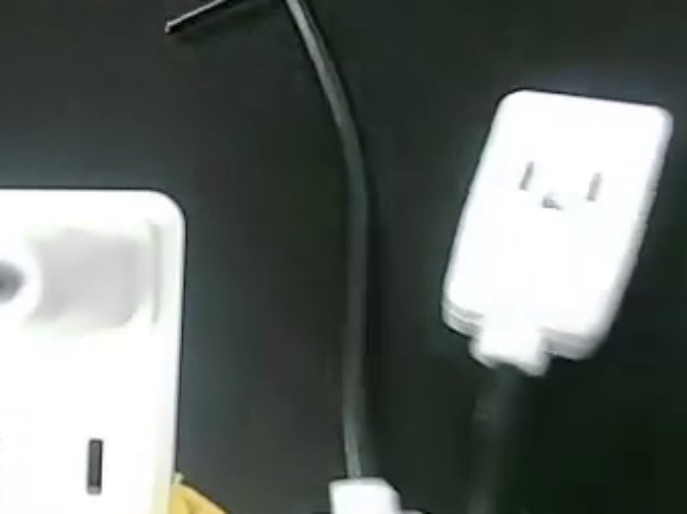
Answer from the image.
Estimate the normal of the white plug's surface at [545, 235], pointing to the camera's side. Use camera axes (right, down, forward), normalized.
[-0.17, -0.38, -0.91]
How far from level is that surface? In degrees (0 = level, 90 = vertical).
9 degrees
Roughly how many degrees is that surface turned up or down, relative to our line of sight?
Up by 23 degrees
